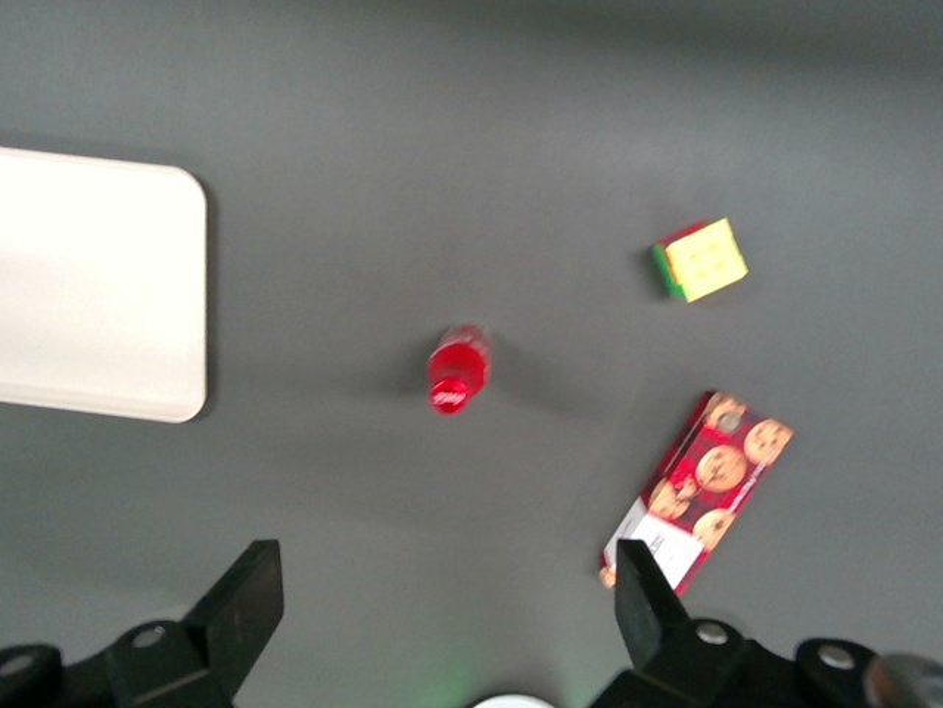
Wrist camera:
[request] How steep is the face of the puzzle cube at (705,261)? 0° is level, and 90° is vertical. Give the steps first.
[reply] Normal (right, down, forward): (-0.07, 0.20, -0.98)
Up: (-0.04, 0.22, -0.97)
Result: 2°
